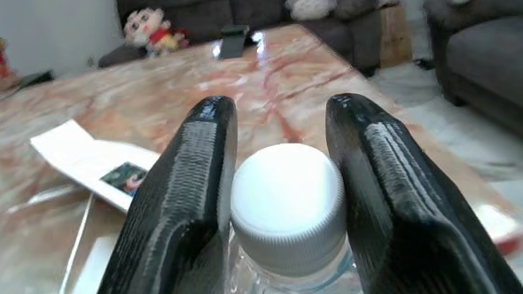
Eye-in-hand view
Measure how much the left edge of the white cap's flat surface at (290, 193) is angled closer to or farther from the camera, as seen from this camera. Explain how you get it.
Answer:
Normal (right, down, forward): [-0.17, -0.67, -0.72]
Result: 8 degrees farther
